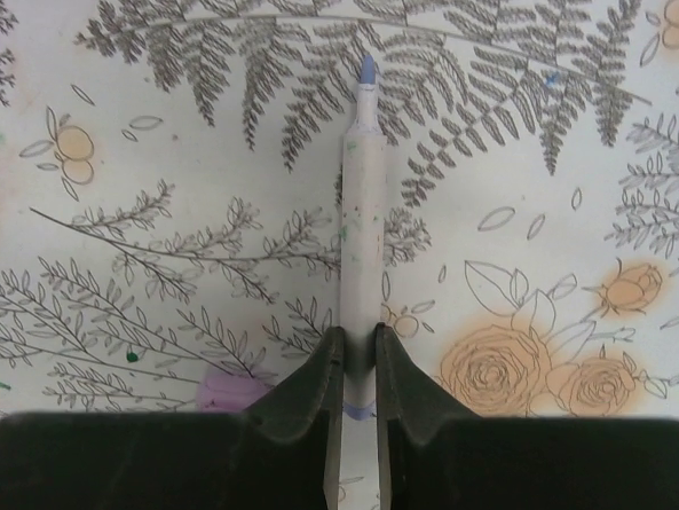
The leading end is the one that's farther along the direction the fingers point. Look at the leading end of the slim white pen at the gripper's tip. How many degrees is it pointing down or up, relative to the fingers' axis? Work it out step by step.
Ends: upper <368, 55>; lower <356, 418>
Axis, lower to upper (right, down, forward): x=0.02, y=-0.97, z=-0.23
Fingers: x=0.04, y=-0.73, z=0.68
Result: 56 degrees up.
